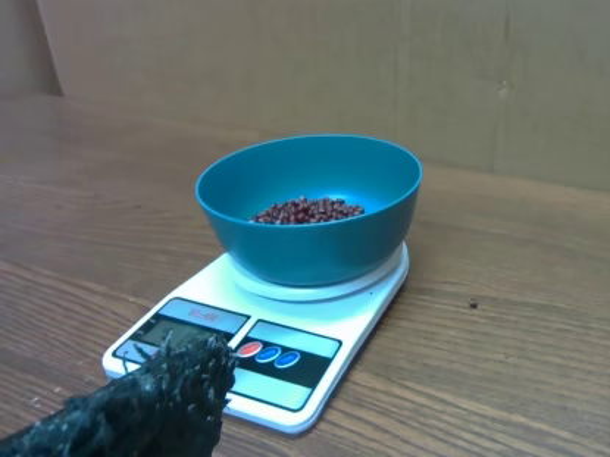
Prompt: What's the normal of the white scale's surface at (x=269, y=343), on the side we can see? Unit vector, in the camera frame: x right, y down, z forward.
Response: x=-0.15, y=-0.80, z=-0.58

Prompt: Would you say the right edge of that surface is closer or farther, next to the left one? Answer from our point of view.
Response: Closer.

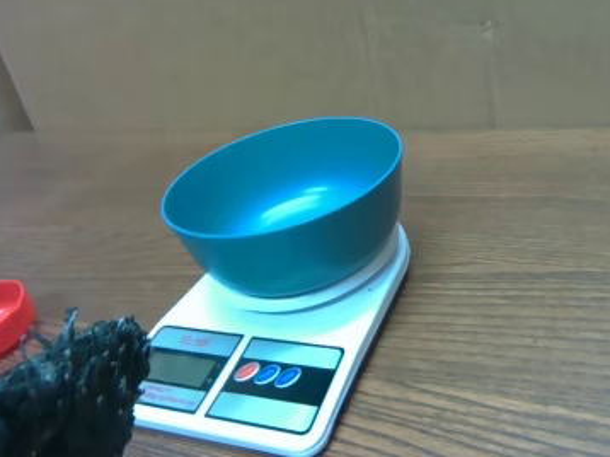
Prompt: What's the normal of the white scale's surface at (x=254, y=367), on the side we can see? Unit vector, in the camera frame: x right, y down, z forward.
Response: x=-0.29, y=-0.76, z=-0.58

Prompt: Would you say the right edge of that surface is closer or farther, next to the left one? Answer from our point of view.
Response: Closer.

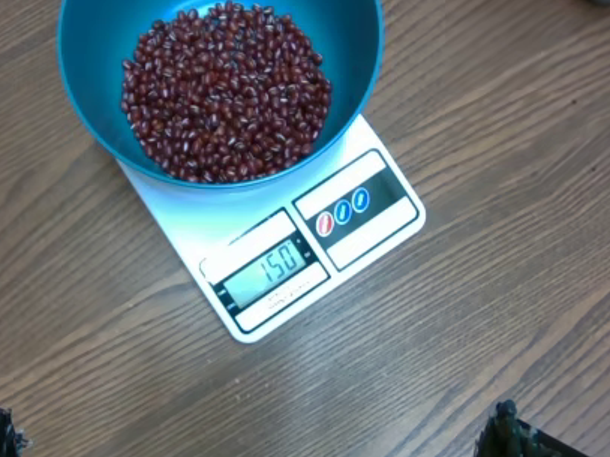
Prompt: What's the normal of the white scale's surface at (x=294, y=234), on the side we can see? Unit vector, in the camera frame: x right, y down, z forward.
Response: x=0.15, y=-0.11, z=-0.98

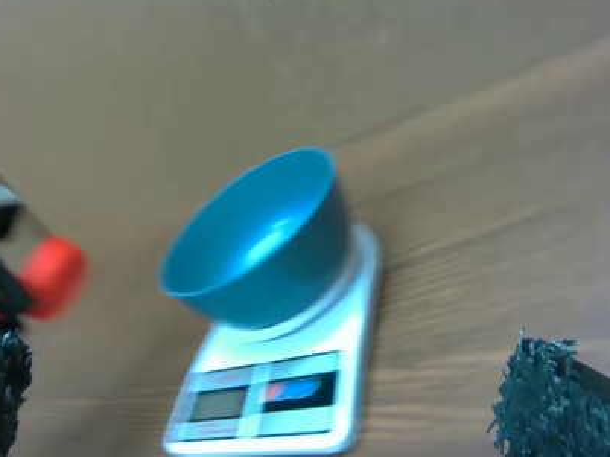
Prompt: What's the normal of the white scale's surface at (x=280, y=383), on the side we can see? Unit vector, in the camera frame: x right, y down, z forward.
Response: x=-0.53, y=-0.65, z=-0.55

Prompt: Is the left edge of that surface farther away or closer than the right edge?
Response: Farther away.

